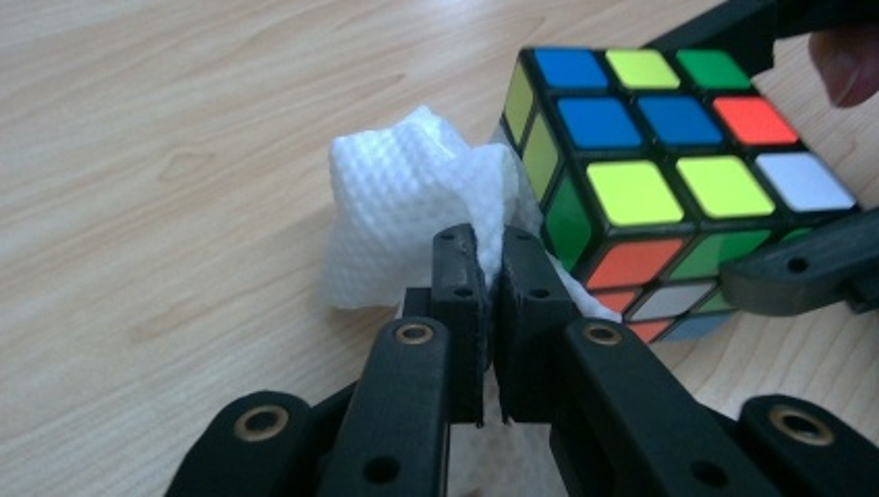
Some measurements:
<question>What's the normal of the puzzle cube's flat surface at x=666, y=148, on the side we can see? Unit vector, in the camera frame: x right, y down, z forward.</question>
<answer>(0.11, -0.56, -0.82)</answer>
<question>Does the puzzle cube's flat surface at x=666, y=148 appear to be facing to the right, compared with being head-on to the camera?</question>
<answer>Yes.</answer>
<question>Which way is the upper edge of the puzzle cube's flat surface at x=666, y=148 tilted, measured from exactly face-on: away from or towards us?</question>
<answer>Away.</answer>
